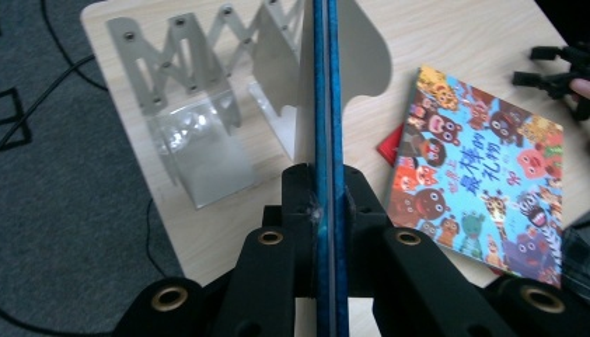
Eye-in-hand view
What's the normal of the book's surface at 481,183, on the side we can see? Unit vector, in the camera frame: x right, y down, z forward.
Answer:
x=0.19, y=-0.32, z=-0.93
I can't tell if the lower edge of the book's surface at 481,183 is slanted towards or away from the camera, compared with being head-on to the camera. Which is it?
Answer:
towards the camera
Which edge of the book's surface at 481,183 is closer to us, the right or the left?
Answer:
the left edge
